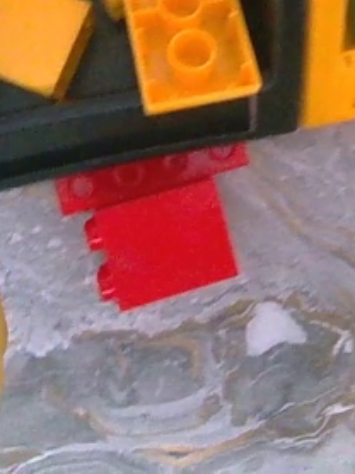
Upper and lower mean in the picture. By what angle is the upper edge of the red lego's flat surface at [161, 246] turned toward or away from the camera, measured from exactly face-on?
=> Toward by 6°
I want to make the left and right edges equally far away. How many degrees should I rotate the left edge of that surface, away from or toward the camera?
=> Turn it away from the camera by 2°
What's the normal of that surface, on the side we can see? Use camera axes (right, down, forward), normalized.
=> [0.06, 0.09, -0.99]
